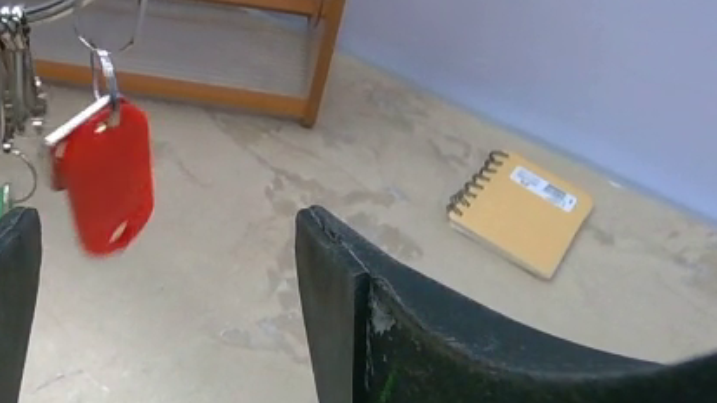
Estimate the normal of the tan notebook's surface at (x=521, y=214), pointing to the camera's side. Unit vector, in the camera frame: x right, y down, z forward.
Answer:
(0.25, -0.64, -0.73)
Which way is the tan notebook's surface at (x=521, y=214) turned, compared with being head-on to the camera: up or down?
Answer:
up
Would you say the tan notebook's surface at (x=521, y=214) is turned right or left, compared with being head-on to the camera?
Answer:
right
